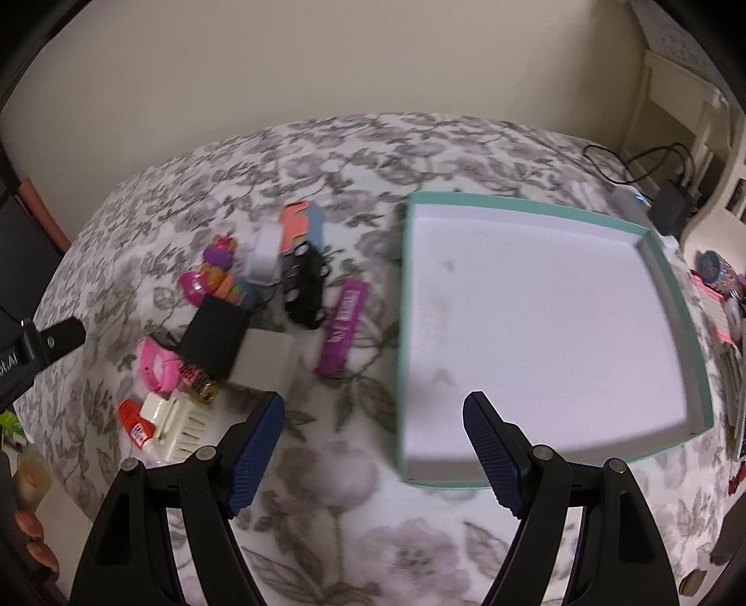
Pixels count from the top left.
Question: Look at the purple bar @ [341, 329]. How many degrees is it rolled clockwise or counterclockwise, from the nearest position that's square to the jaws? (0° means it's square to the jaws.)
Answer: 19 degrees CW

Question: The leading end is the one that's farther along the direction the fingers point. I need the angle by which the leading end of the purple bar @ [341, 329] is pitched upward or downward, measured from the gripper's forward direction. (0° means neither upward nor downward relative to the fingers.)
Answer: 47 degrees up

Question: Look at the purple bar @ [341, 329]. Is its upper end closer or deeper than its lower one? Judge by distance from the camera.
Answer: Deeper

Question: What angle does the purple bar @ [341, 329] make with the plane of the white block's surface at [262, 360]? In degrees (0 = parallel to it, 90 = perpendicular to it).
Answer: 2 degrees

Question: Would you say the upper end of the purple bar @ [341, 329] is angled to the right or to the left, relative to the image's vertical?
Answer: Right

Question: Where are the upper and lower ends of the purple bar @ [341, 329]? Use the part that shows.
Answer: [359, 278] and [325, 379]

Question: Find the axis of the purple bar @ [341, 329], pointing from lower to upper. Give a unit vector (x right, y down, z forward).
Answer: [0.25, -0.83, 0.51]

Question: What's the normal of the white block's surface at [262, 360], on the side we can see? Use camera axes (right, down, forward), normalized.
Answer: [-0.07, -0.51, -0.86]

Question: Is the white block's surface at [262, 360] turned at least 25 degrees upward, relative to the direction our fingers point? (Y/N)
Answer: Y

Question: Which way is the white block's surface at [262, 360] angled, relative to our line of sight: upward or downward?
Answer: Up

